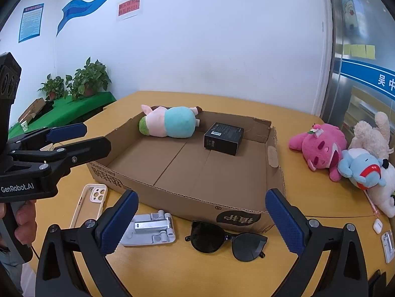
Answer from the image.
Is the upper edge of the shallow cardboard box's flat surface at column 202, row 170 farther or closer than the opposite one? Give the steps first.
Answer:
Normal (right, down, forward): x=0.01, y=-0.81, z=-0.59
Result: Farther.
